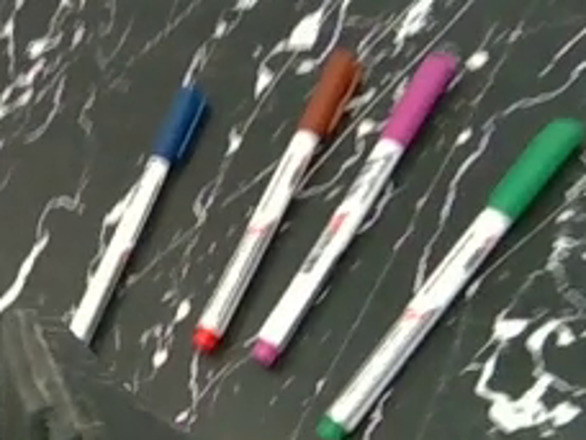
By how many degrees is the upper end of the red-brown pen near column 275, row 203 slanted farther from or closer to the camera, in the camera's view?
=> 20° farther from the camera
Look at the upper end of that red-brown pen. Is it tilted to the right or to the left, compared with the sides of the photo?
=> to the right
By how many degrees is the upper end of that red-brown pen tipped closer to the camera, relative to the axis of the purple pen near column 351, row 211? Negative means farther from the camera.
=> -3
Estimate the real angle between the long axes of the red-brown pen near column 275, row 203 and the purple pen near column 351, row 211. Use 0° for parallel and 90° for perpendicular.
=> 5°
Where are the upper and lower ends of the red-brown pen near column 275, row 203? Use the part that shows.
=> column 353, row 52 and column 199, row 348
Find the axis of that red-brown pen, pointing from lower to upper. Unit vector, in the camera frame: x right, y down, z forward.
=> [0.42, -0.85, 0.33]
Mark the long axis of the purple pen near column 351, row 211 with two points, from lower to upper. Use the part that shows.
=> column 260, row 361 and column 448, row 51
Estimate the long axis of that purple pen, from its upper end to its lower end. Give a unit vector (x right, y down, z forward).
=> [-0.49, 0.83, -0.28]
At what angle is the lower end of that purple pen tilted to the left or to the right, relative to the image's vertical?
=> 31° to the left
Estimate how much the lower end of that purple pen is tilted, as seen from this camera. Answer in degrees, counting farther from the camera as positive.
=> -19
